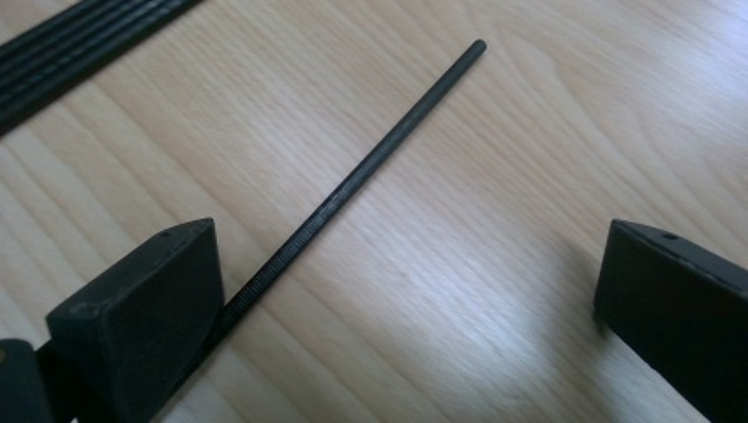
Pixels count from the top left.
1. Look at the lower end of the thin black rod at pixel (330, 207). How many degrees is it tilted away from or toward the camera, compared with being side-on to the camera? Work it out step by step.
Ends: lower (168, 384); upper (483, 42)
Axis, upper to lower (right, down, forward): (-0.63, 0.72, -0.28)
Result: Toward the camera by 17 degrees
